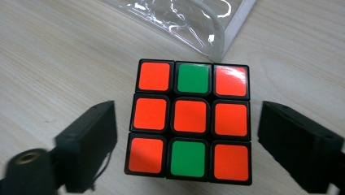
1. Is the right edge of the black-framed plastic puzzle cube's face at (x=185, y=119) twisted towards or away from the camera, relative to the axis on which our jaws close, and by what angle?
3 degrees towards
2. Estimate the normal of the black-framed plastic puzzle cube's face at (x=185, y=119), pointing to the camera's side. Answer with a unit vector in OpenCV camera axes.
x=-0.04, y=-0.24, z=-0.97
